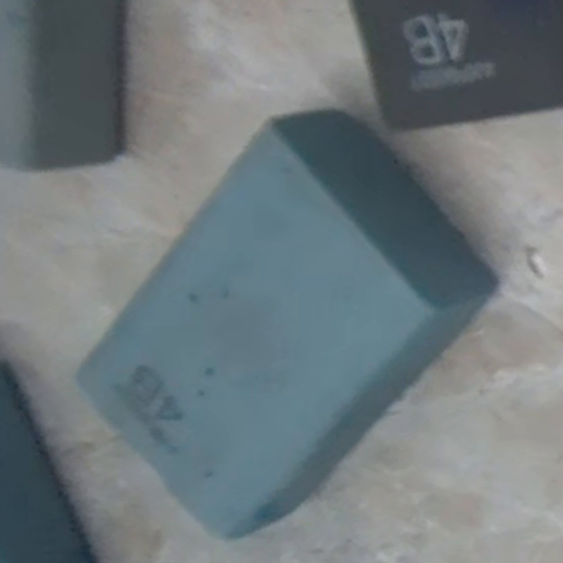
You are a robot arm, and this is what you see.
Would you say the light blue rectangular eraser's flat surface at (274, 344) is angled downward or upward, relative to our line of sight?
Downward.

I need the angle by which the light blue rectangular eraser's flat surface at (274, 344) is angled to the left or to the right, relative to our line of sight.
50° to the left.

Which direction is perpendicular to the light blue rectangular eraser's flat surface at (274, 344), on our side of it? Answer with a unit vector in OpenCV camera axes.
[-0.74, 0.26, -0.62]

